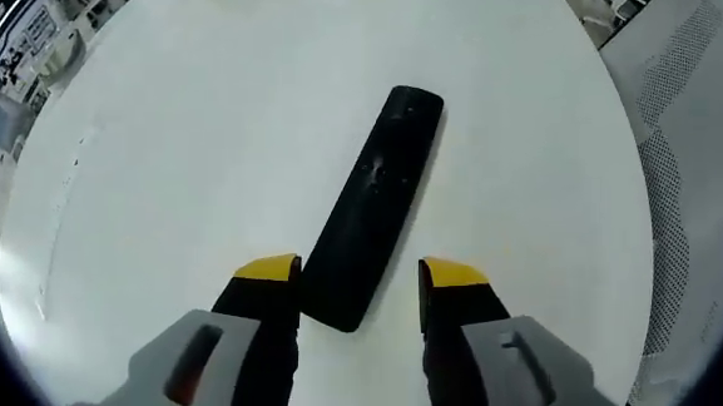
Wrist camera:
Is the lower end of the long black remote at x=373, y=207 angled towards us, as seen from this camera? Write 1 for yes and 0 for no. 1
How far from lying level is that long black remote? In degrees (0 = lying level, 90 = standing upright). 0 deg
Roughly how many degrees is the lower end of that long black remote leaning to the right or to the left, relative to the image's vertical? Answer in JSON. {"direction": "left", "degrees": 23}
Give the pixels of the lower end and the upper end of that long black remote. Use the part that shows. x=321, y=322 and x=419, y=88
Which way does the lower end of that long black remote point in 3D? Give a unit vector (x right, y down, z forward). (-0.38, 0.89, -0.26)
